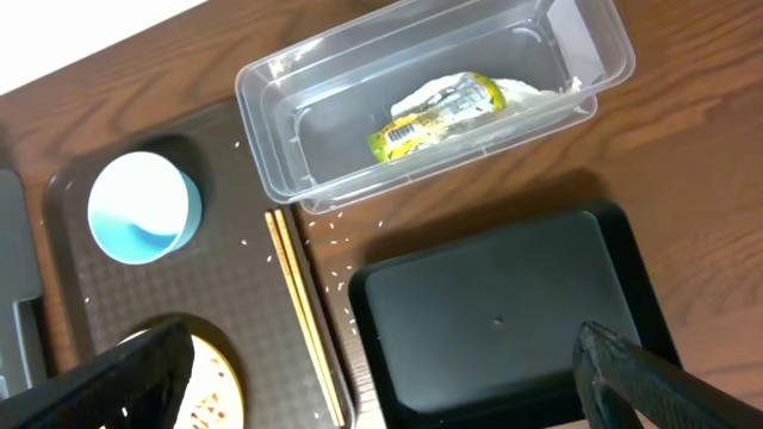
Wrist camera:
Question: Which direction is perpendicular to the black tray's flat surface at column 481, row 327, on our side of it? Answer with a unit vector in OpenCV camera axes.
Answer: x=-0.13, y=-0.06, z=-0.99

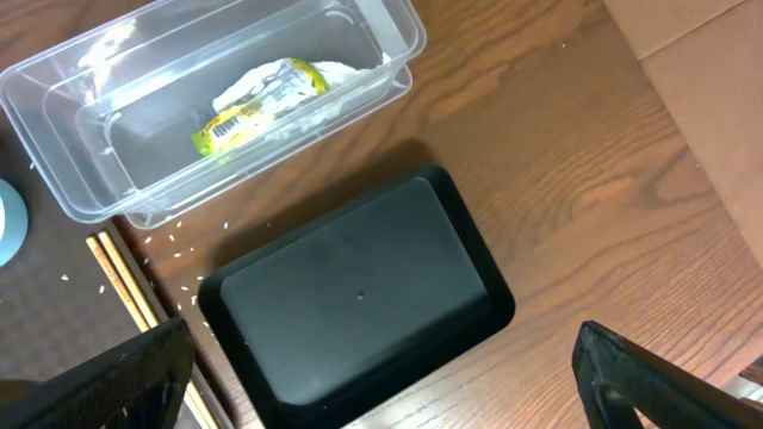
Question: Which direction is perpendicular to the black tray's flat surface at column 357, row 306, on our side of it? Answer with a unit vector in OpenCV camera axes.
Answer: x=0.14, y=-0.05, z=-0.99

